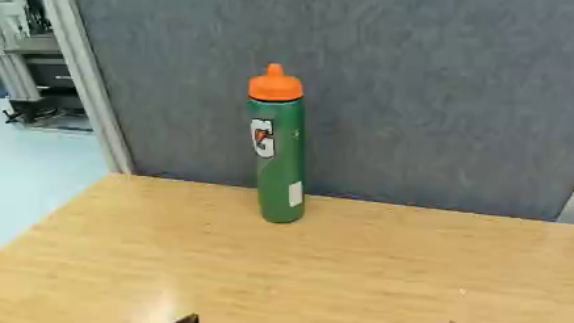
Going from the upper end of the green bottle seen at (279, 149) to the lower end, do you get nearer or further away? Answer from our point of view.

Further away

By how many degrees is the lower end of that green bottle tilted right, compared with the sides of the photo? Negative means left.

3

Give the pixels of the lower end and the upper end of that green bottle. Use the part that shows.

(283, 222) and (274, 63)

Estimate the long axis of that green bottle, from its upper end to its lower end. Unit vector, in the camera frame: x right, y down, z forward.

(0.03, 0.93, 0.37)

